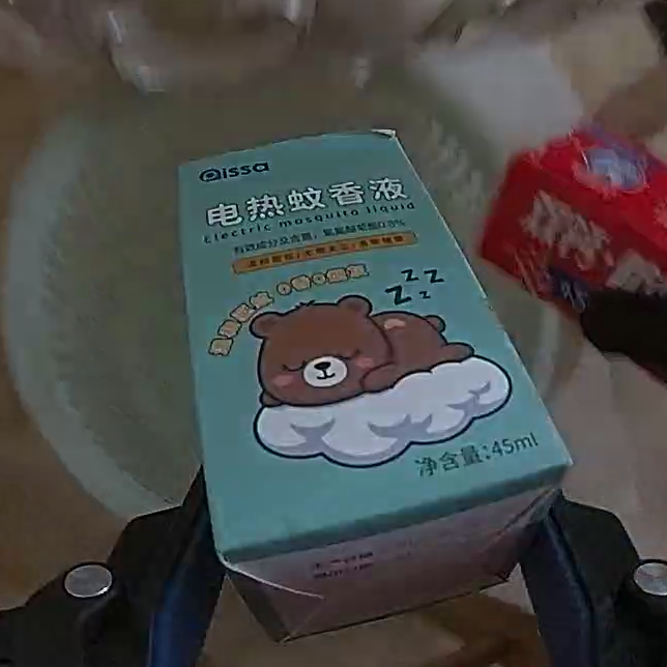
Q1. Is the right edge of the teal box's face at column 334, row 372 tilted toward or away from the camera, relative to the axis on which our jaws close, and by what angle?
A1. Toward by 2°

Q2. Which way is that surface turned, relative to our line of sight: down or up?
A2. Up

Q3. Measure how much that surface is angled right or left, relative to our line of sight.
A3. Left by 4°

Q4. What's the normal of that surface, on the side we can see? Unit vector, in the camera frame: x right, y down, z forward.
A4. [-0.06, -0.62, -0.78]

